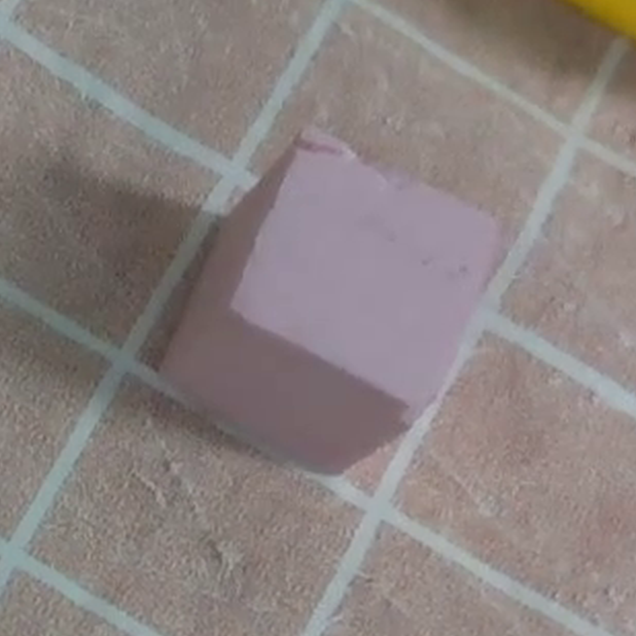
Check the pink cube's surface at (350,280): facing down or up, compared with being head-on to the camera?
Up.
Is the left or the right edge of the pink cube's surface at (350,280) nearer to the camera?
The left edge.
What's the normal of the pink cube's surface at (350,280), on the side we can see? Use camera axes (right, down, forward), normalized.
[0.39, -0.35, -0.85]
